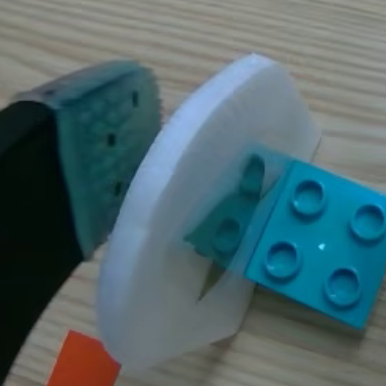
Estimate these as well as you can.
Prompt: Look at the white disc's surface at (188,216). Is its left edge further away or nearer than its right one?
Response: nearer

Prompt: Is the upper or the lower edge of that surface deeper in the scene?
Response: the lower edge

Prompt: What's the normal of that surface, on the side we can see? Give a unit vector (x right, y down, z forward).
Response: [0.81, 0.39, -0.43]

